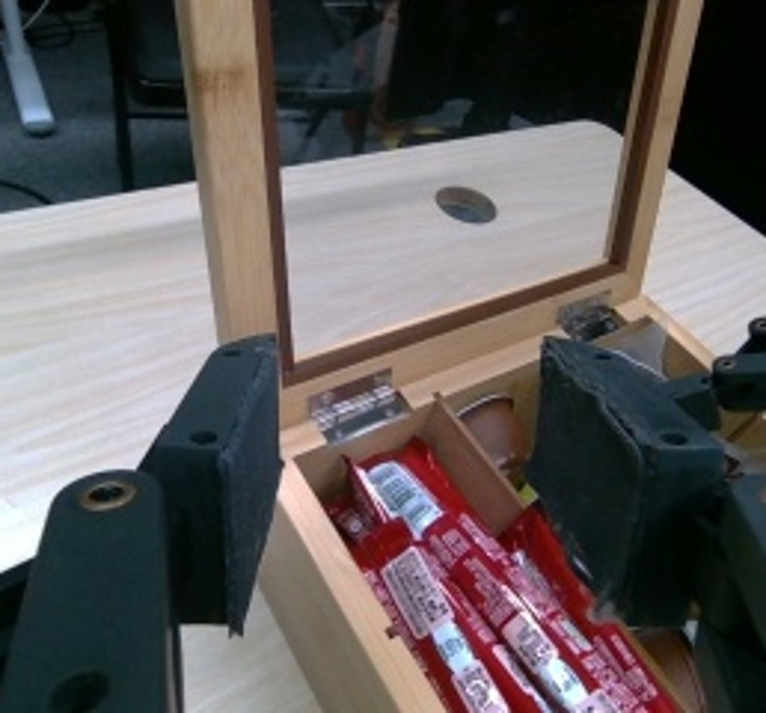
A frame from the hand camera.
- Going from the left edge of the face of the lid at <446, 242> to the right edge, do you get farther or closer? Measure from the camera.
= farther
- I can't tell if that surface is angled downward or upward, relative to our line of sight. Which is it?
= downward
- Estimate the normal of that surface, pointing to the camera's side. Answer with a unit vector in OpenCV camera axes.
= [0.59, 0.38, -0.71]
